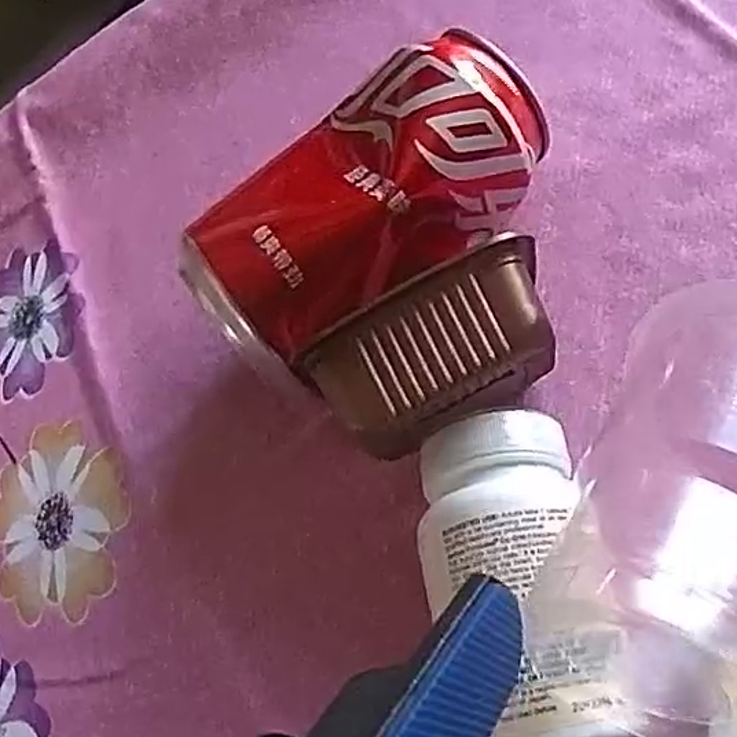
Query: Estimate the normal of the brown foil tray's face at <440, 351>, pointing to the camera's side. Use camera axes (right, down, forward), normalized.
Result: x=-0.17, y=-0.07, z=-0.98
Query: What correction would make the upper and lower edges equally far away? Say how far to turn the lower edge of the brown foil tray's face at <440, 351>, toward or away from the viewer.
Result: Turn it 5° away from the viewer
